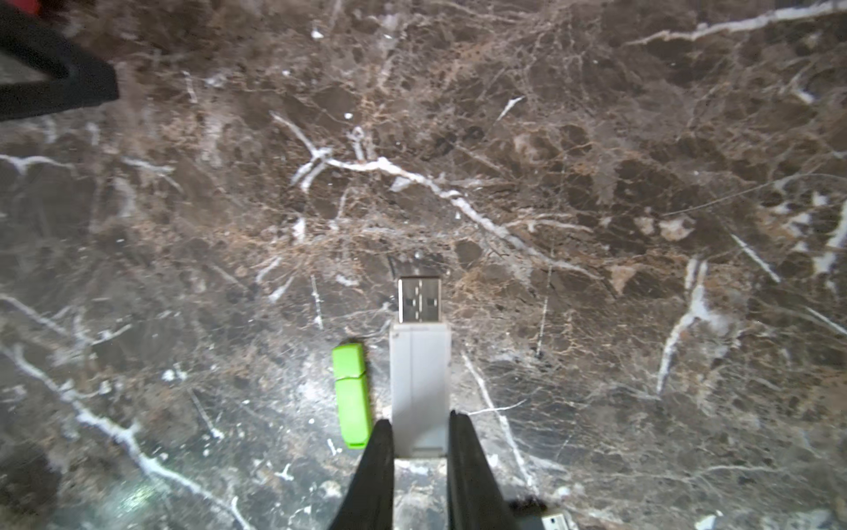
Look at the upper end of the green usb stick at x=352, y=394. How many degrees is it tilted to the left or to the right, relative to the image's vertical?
Left by 6 degrees
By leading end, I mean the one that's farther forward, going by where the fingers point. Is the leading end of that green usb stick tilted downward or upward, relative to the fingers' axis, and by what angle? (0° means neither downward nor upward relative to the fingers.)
Up by 62 degrees
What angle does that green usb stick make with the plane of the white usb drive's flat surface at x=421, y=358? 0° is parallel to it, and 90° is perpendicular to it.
11 degrees
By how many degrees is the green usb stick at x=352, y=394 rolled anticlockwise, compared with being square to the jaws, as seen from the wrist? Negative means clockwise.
8
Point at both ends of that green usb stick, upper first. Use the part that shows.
x=347, y=343 and x=358, y=450
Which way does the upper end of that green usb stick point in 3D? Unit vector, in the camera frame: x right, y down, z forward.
(-0.12, -0.99, 0.03)
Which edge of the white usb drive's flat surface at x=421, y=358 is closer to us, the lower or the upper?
Upper
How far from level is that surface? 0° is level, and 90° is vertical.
16 degrees
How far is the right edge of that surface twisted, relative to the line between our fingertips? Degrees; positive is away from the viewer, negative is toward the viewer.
3
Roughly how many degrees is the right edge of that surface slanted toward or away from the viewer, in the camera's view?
Away by 3 degrees
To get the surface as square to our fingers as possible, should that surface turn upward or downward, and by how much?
Turn it down by 18 degrees
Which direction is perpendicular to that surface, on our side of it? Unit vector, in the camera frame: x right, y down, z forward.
(0.05, 0.15, -0.99)
